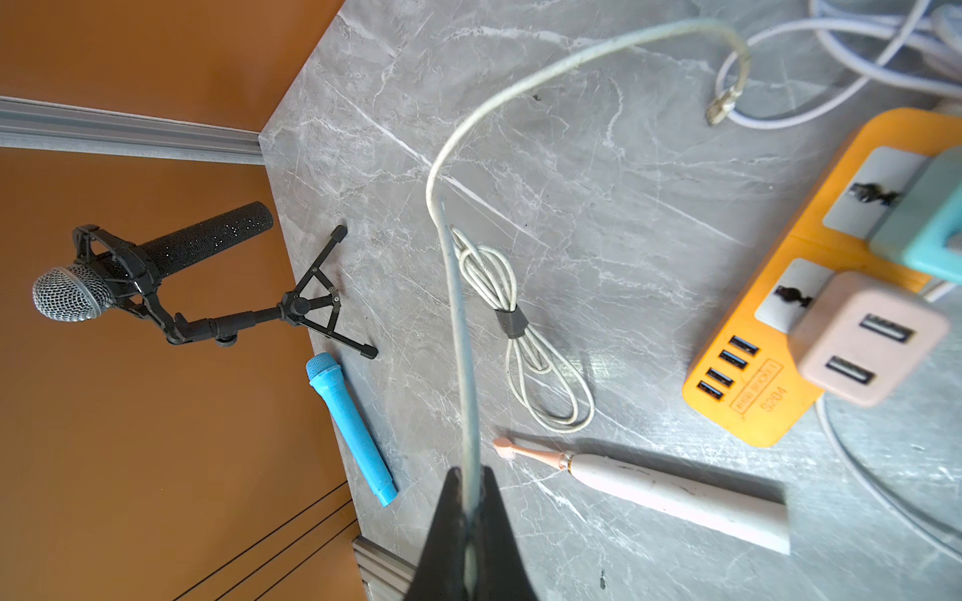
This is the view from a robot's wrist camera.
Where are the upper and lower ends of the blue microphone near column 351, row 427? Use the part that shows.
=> column 315, row 356 and column 390, row 503
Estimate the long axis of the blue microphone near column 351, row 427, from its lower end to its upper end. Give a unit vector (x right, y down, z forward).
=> [-0.55, -0.82, 0.14]
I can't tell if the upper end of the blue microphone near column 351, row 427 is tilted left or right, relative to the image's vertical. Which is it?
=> Left.
